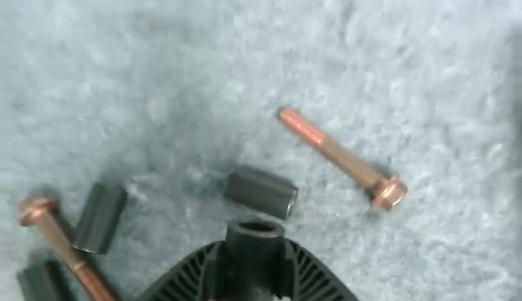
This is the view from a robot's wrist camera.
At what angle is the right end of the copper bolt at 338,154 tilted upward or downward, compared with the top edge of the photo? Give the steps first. Ends: right 400,202; left 279,109
Result: 37° downward
